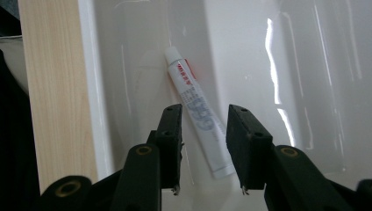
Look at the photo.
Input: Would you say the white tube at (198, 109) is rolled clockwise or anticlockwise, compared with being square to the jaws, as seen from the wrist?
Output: anticlockwise
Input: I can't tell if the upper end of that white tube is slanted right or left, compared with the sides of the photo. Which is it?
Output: left
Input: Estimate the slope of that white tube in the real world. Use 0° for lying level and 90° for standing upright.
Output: 3 degrees
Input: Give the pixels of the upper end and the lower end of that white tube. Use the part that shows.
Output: (171, 46) and (227, 174)
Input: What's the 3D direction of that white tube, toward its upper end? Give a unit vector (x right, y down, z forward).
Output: [-0.40, -0.92, 0.04]
